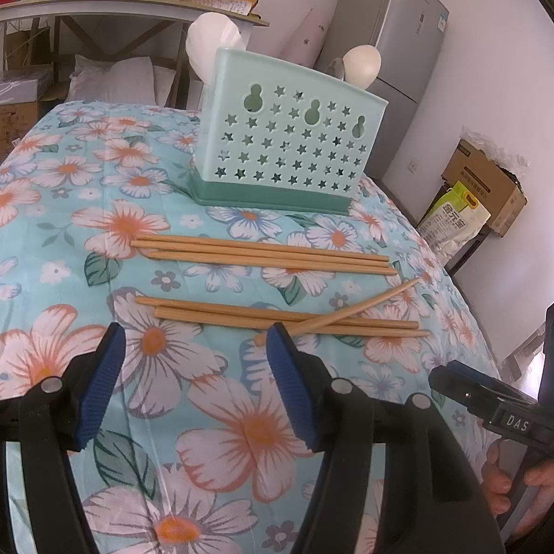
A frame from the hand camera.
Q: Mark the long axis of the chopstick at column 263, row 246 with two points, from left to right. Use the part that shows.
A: column 135, row 236 and column 388, row 259
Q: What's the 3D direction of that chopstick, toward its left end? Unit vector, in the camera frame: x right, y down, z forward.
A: (-0.90, -0.05, -0.44)
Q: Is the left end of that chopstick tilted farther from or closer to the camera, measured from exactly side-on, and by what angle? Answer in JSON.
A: {"direction": "closer", "degrees": 28}
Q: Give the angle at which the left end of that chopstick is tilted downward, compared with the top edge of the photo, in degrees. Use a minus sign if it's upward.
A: -5
